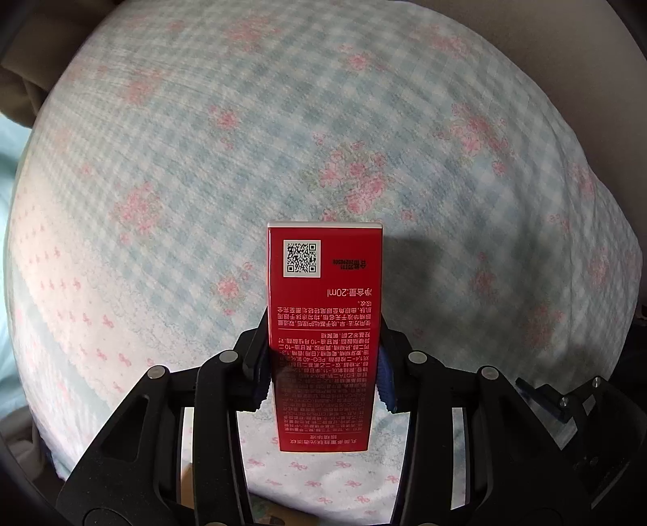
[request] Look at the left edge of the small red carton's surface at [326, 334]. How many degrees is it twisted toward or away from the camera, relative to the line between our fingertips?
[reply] 2° away
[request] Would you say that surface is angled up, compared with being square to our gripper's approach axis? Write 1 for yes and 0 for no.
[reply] 1
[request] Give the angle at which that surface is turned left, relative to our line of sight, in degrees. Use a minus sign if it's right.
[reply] 1
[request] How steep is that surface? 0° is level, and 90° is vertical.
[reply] 6°
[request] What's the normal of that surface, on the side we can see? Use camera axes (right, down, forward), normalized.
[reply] [-0.03, 0.02, -1.00]
